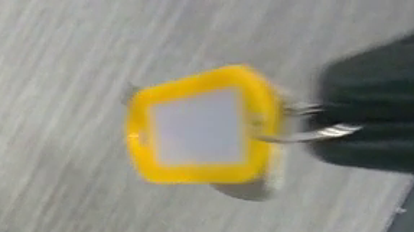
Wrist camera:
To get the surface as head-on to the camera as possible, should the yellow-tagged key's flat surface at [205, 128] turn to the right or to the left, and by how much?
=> turn it to the right by 50 degrees
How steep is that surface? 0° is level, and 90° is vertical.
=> 89 degrees
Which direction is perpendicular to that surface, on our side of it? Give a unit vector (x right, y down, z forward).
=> x=-0.75, y=0.13, z=-0.64
